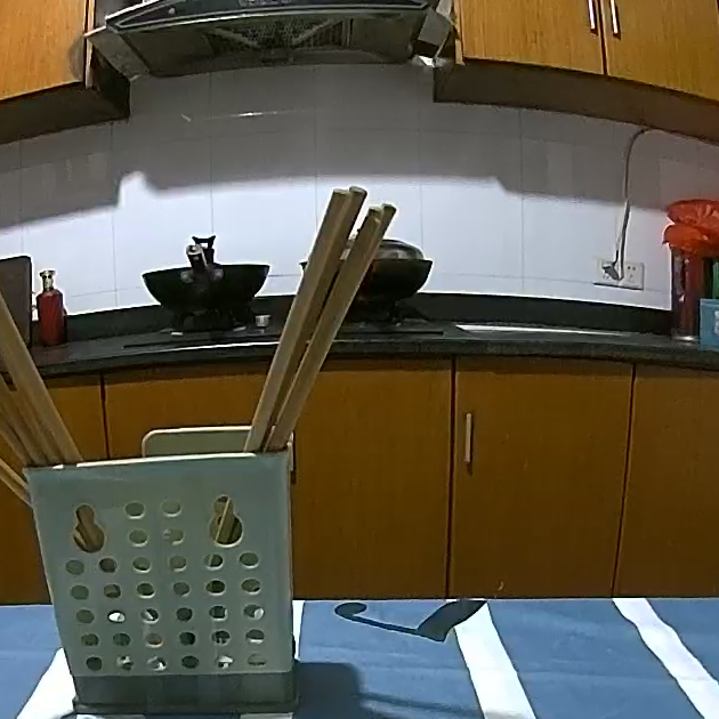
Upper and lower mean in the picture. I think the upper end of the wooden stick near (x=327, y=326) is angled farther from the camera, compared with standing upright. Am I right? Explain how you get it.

Ends: upper (x=384, y=203); lower (x=273, y=452)
Axis, lower to upper (right, down, forward): x=0.39, y=-0.83, z=-0.40
Up: x=0.00, y=-1.00, z=-0.07
Result: Nope.

